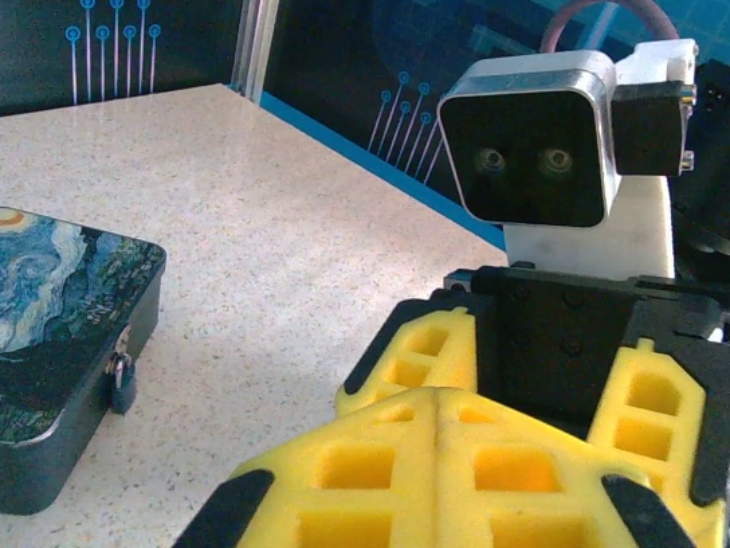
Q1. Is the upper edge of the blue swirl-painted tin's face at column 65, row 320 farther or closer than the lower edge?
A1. farther

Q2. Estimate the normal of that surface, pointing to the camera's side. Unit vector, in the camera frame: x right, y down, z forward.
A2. (0.27, -0.74, -0.62)

